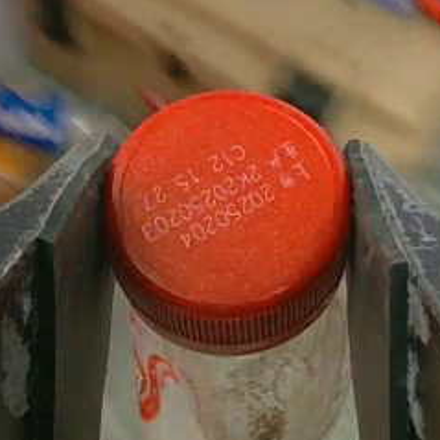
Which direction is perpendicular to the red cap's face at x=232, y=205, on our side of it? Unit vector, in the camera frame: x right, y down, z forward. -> (-0.02, -0.32, -0.95)
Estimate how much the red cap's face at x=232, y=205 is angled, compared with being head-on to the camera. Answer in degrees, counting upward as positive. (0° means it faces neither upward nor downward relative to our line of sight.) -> 20
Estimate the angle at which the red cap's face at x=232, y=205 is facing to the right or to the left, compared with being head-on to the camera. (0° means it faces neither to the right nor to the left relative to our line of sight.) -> 0°.
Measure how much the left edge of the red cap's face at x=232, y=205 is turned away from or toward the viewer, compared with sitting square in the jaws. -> Toward the viewer by 2°.
